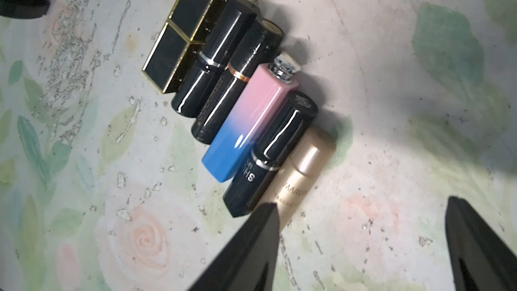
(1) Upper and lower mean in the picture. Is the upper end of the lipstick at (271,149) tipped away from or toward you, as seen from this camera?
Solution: toward me
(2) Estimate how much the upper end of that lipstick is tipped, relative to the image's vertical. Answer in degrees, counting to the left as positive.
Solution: -34
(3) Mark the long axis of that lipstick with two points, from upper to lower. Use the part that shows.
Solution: (307,96) and (228,213)
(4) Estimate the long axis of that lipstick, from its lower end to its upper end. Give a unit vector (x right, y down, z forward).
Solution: x=0.47, y=-0.69, z=-0.55
